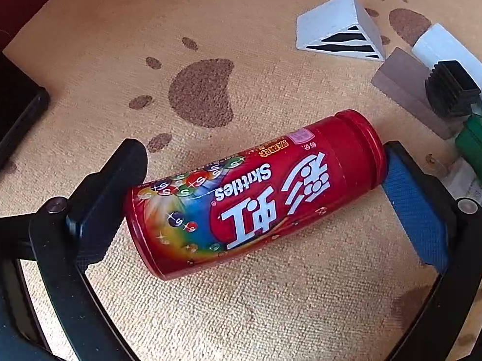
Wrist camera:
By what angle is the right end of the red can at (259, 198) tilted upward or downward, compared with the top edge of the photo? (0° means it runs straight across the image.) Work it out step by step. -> Ends: right (378, 136); left (134, 244)
Result: 24° up
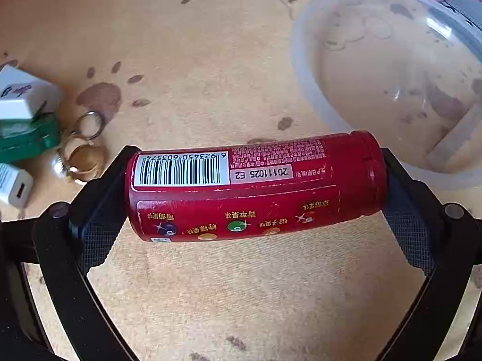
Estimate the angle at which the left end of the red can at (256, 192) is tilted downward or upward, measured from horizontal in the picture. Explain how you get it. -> Ends: left (126, 202); right (384, 165)
Result: 8° down
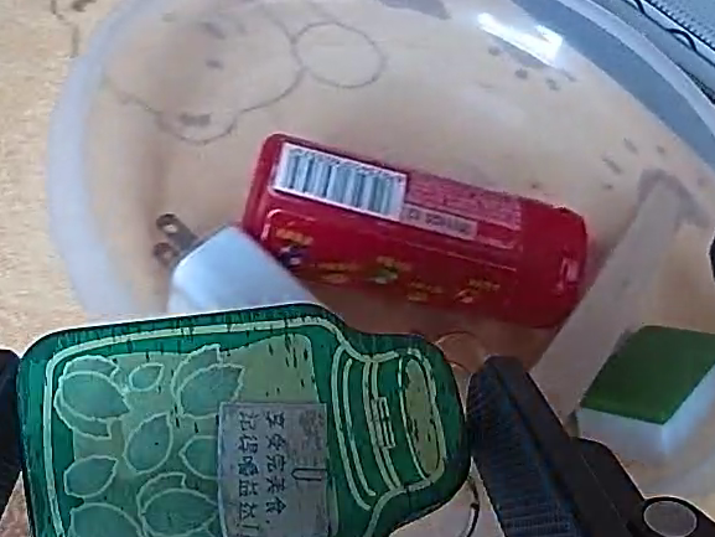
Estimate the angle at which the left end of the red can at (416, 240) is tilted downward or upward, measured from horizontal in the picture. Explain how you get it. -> Ends: left (245, 198); right (587, 281)
Result: 14° up
